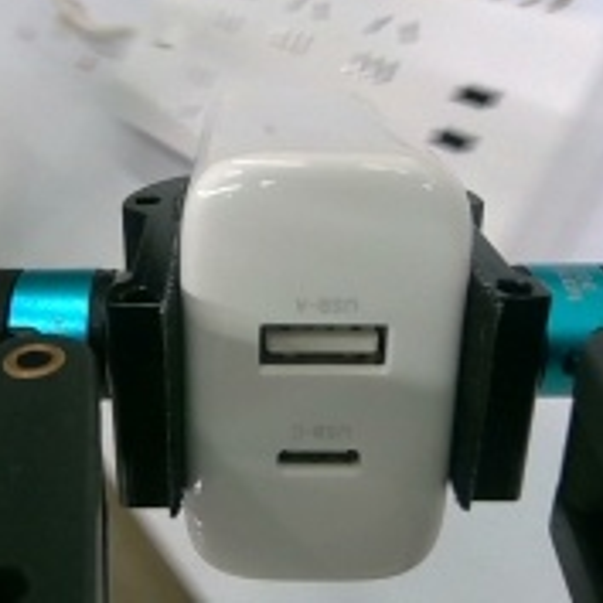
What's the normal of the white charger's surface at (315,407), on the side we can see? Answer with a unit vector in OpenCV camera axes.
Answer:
(0.07, 0.38, -0.92)
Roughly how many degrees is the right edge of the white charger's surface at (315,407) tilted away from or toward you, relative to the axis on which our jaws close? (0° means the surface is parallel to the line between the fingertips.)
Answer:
Toward me by 2 degrees
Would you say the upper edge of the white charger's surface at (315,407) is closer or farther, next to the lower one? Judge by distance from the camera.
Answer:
Closer
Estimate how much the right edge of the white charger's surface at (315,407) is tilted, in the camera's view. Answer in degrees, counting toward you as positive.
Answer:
-5
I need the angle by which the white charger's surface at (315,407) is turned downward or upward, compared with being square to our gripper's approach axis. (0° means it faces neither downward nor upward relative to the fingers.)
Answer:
Upward by 4 degrees
